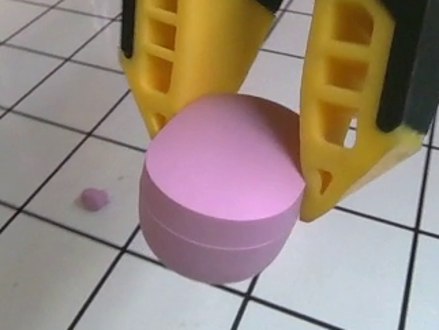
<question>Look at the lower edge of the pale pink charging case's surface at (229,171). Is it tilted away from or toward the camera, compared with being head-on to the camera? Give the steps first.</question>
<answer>Normal (right, down, forward): x=0.13, y=-0.76, z=-0.64
Result: Toward.</answer>
